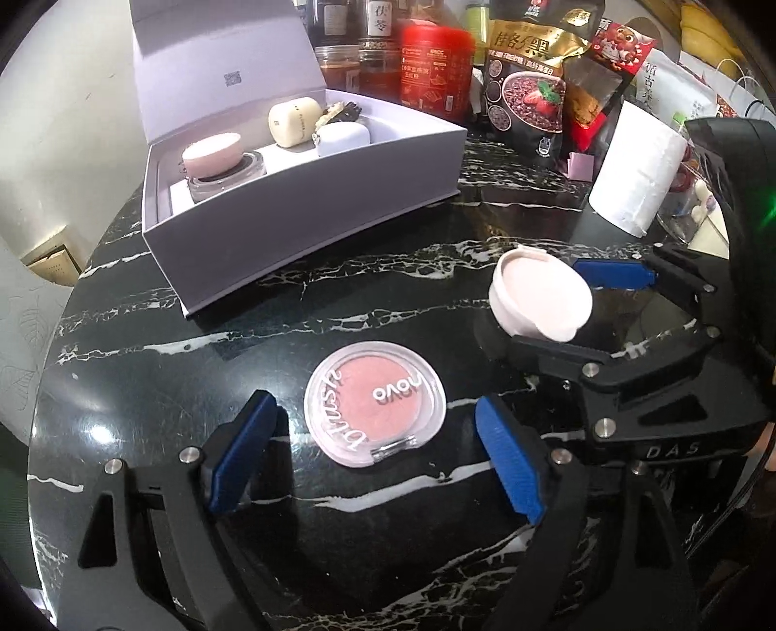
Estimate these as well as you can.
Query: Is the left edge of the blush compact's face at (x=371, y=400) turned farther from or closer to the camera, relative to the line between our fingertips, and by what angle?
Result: 0 degrees
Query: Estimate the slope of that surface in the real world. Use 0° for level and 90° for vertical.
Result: 1 degree
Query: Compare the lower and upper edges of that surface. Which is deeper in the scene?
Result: The upper edge
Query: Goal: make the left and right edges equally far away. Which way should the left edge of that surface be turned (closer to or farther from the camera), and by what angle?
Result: 0 degrees
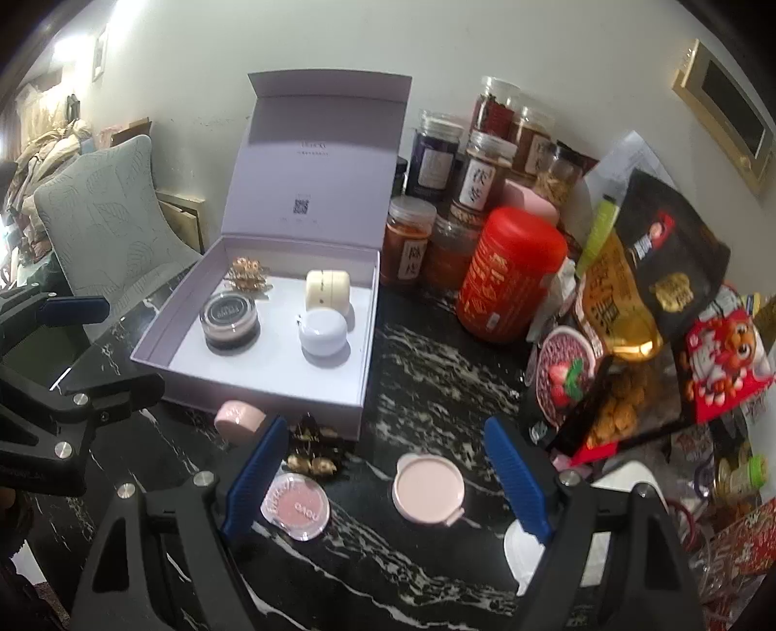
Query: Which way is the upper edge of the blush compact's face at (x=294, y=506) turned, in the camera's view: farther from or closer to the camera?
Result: Farther from the camera
